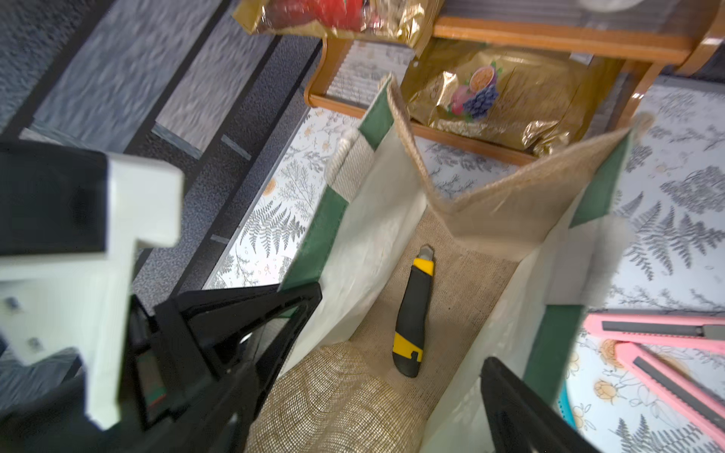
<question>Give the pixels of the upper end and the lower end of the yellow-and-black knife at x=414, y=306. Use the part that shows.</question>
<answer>x=426, y=245 and x=401, y=374</answer>
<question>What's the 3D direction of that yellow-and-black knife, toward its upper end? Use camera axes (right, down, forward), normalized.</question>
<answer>x=0.27, y=-0.92, z=0.29</answer>
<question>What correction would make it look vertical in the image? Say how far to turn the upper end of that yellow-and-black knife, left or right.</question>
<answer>Turn it left by 11°</answer>
